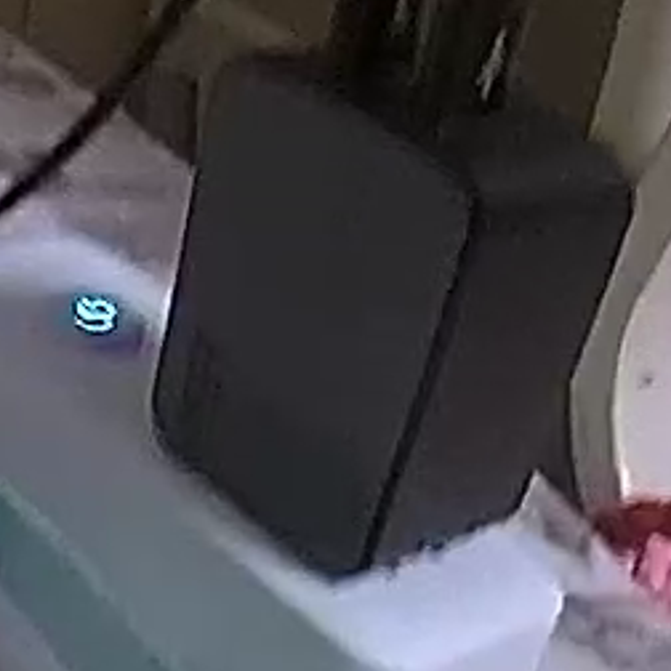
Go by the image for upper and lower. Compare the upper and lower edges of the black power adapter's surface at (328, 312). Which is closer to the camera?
upper
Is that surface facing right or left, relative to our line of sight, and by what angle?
left by 39 deg
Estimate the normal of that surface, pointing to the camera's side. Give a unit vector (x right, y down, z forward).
[-0.61, 0.22, -0.76]
